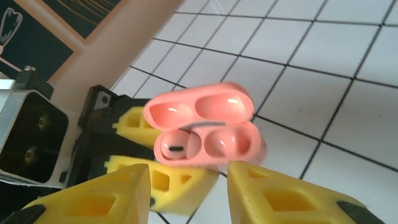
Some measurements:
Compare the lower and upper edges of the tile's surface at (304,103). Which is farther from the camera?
upper
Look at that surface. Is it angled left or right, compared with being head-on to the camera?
left
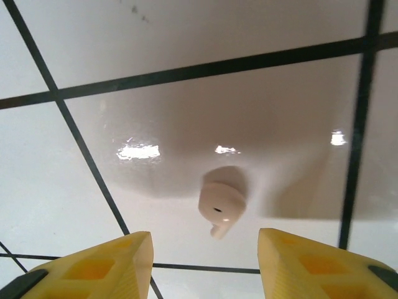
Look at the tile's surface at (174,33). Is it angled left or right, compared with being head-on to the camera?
left
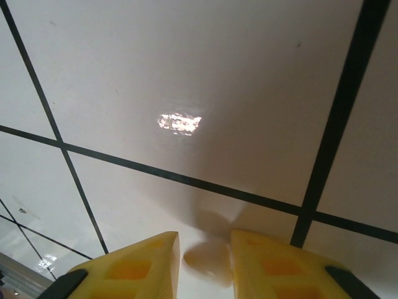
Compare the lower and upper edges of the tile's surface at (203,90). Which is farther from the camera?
lower
